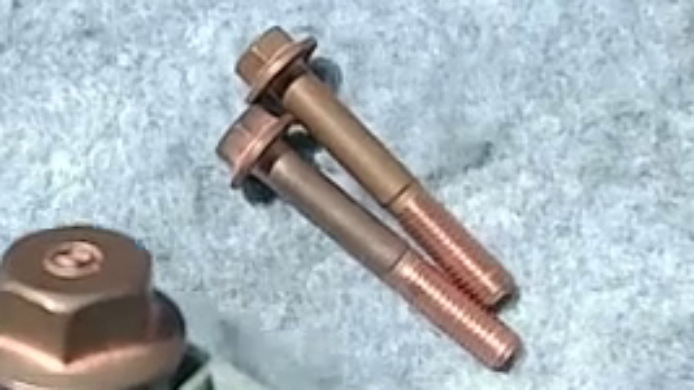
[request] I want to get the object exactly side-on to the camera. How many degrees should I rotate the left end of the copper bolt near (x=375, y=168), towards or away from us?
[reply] Turn it towards us by 1°
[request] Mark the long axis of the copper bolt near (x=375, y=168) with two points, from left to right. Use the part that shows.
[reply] (x=250, y=45) and (x=507, y=298)
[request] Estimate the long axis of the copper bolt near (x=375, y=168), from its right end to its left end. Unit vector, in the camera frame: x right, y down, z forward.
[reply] x=-0.70, y=-0.72, z=0.01
